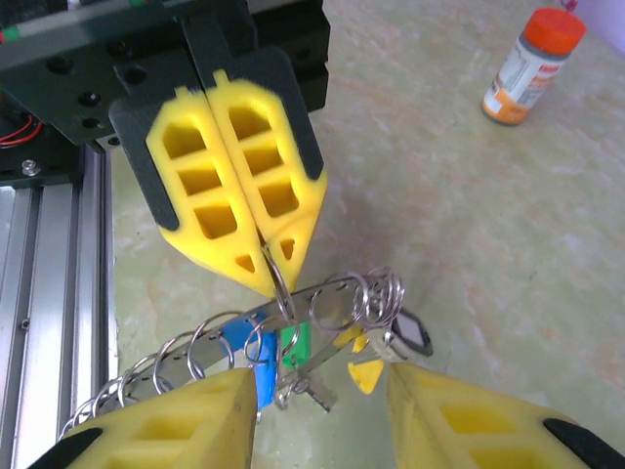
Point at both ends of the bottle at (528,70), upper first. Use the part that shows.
(567,11) and (495,120)

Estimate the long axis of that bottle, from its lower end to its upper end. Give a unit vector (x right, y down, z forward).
x=0.13, y=-0.56, z=-0.82

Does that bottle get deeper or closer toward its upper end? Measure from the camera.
closer

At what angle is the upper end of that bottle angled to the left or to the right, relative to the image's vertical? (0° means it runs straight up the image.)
to the right by 33°

